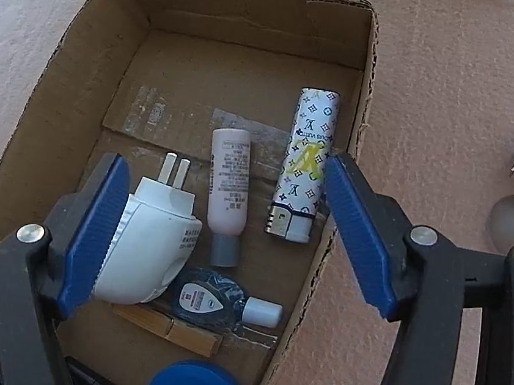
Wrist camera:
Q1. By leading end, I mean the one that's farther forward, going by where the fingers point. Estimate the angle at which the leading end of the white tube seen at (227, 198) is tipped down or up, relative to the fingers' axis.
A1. 54° up

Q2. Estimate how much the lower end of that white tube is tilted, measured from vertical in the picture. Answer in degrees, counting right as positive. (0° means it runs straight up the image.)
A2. -5

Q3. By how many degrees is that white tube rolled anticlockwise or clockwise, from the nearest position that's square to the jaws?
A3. 5° clockwise

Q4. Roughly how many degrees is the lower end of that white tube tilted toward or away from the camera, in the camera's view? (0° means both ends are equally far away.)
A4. 0°

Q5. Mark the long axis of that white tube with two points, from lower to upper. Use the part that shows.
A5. (222, 267) and (233, 128)

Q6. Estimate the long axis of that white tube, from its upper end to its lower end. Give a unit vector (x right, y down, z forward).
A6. (-0.06, 1.00, -0.03)

